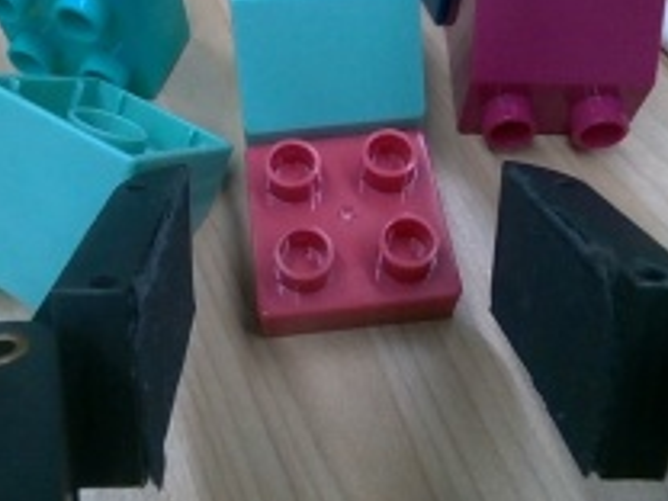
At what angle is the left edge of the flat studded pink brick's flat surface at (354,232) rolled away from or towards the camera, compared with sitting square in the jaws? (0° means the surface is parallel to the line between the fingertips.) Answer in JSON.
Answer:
{"direction": "away", "degrees": 2}
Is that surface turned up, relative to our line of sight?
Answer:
Yes.
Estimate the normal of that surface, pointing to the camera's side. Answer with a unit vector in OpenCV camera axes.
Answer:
[0.03, -0.40, -0.92]
